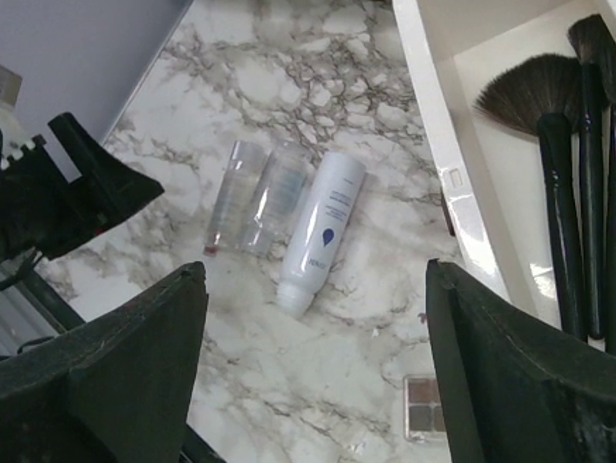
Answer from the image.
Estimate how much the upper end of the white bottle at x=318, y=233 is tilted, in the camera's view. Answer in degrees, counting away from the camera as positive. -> 6
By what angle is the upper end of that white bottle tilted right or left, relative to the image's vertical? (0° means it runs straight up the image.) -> 20 degrees right
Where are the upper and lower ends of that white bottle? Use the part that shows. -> x=347, y=154 and x=288, y=313
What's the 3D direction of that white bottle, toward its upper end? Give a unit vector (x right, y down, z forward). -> x=0.35, y=-0.93, z=0.10
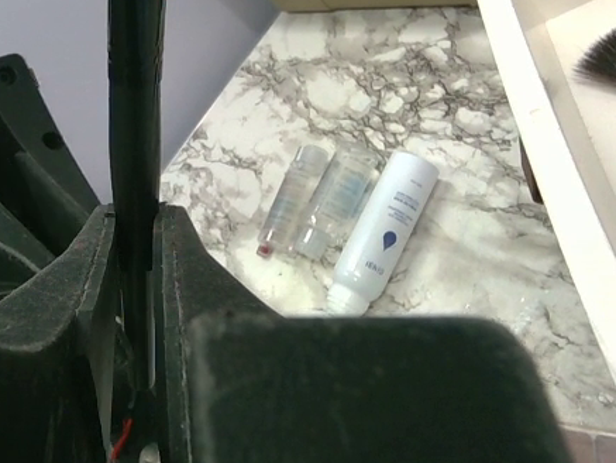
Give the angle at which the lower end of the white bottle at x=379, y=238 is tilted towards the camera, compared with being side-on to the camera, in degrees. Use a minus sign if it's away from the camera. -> 11
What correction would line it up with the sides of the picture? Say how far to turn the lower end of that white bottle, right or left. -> Turn it 27 degrees right
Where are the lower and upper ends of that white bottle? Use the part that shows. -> x=338, y=318 and x=419, y=157
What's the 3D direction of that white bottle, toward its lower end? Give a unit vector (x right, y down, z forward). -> x=-0.47, y=0.87, z=-0.14
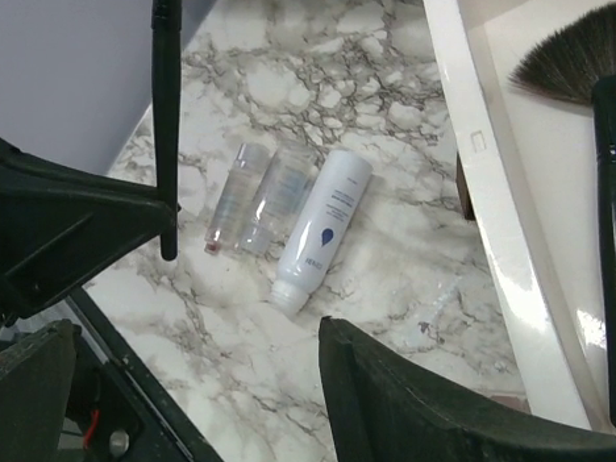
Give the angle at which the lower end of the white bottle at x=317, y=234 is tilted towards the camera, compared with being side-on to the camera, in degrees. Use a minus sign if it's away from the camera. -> 8
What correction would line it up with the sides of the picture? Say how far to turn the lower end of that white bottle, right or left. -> Turn it 24 degrees right
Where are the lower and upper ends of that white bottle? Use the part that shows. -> x=282, y=312 and x=353, y=152
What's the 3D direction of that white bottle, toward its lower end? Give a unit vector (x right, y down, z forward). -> x=-0.40, y=0.91, z=-0.14
